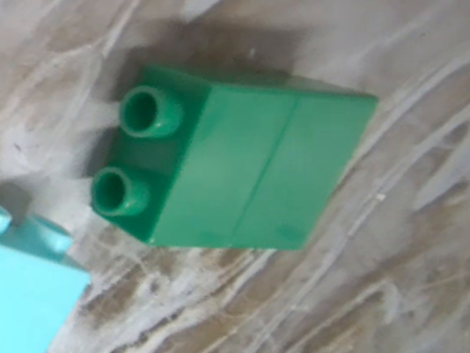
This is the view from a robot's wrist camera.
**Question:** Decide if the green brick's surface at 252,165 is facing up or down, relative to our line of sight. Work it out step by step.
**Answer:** Normal (right, down, forward): x=0.72, y=0.41, z=-0.56
Result: down

